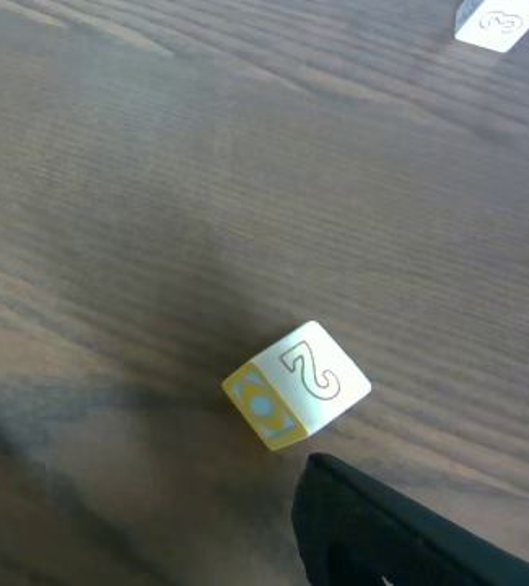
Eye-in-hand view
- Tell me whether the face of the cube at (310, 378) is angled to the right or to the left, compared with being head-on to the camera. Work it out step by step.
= Normal (right, down, forward): [0.34, -0.40, -0.85]
Result: right
